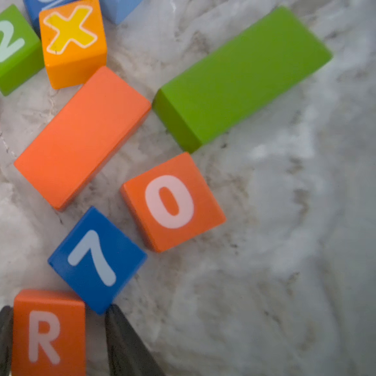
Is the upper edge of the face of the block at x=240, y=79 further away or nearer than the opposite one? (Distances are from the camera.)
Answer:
further away
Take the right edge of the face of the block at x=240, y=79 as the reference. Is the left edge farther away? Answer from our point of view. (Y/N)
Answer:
N
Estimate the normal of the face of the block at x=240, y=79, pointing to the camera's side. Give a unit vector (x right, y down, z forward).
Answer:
(0.37, -0.16, -0.92)
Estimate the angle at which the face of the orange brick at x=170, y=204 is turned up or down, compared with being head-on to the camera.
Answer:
6° up
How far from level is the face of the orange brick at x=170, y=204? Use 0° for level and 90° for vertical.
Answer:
1°
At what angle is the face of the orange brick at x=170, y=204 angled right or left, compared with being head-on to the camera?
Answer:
18° right
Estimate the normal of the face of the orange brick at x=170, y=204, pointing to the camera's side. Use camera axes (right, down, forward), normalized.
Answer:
(0.36, -0.16, -0.92)
